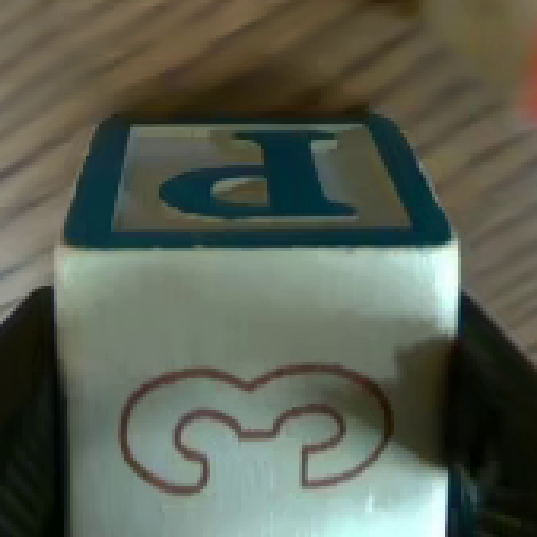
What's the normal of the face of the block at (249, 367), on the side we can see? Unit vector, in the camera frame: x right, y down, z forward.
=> x=0.08, y=0.45, z=-0.89
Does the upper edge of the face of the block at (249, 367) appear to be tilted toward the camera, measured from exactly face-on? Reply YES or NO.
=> YES
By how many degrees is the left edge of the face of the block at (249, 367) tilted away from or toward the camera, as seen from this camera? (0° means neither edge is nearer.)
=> 4 degrees toward the camera
